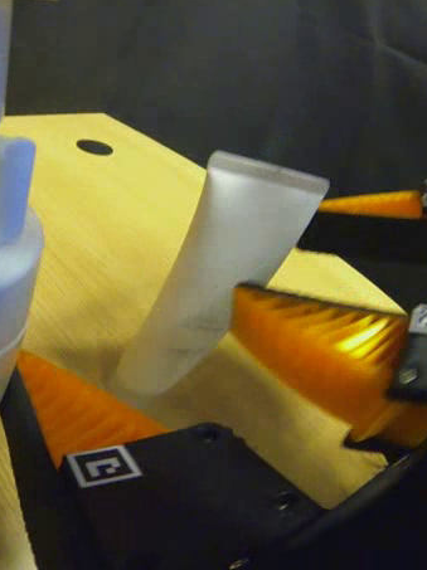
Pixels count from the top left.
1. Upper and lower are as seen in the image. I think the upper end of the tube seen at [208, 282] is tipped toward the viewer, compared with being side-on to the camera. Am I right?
yes
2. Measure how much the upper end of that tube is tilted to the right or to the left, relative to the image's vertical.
31 degrees to the right
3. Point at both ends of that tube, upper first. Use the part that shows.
[267, 155] and [123, 397]
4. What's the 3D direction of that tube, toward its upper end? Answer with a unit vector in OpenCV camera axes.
(0.41, -0.74, -0.54)
